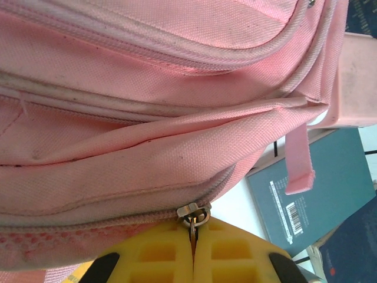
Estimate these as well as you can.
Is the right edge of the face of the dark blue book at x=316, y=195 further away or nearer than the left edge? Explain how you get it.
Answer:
Normal (right, down, forward): [0.33, -0.03, -0.94]
Result: Further away.
